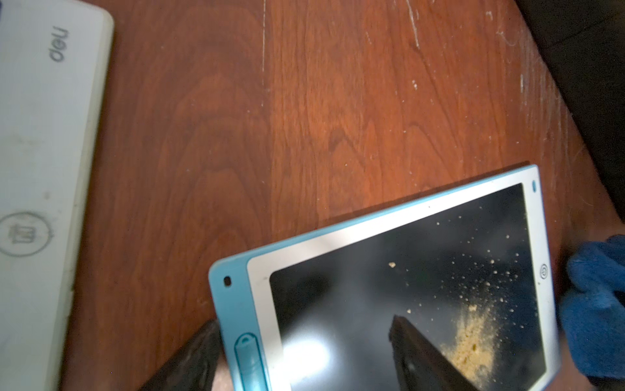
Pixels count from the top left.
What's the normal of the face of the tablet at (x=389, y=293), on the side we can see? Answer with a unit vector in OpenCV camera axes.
[0.41, -0.05, -0.91]

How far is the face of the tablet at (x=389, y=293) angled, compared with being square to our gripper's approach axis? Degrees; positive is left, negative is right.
-25

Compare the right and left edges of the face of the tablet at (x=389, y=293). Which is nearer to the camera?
The left edge

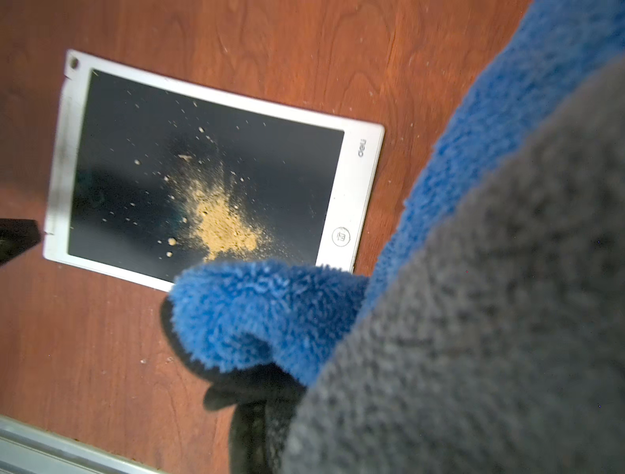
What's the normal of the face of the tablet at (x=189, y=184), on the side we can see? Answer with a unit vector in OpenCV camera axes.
[-0.29, 0.07, -0.95]

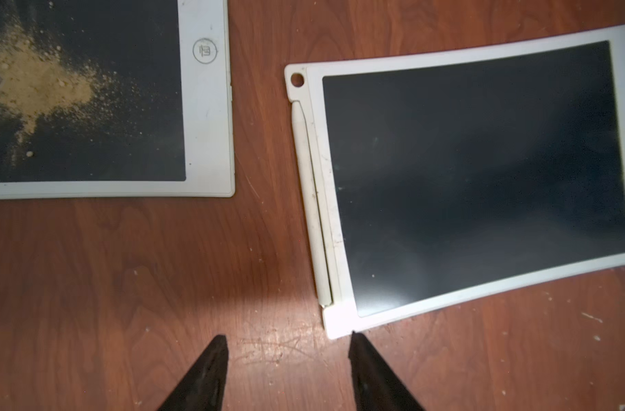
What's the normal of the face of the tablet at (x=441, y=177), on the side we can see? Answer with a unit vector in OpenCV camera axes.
[0.18, -0.01, -0.98]

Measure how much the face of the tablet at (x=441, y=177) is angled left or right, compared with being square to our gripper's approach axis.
Right by 5 deg

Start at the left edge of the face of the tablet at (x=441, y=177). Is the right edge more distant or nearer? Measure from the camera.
More distant

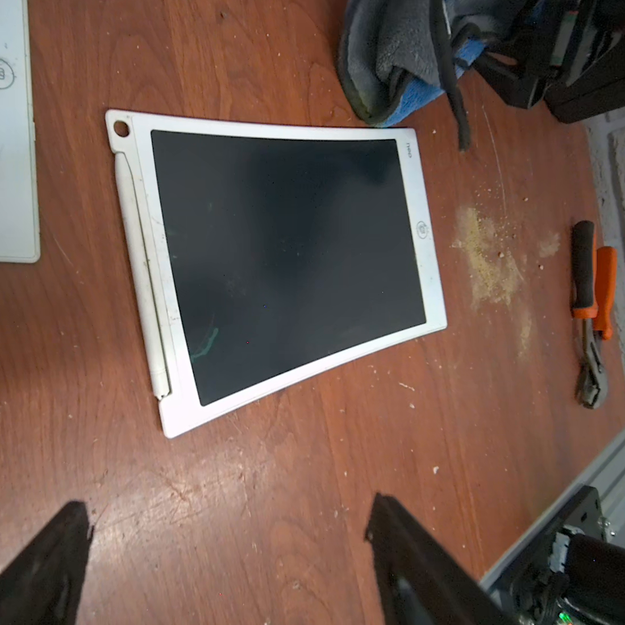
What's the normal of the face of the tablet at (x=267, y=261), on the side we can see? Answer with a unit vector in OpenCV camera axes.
[0.66, -0.03, -0.75]

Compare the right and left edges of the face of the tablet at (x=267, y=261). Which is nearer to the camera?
The left edge

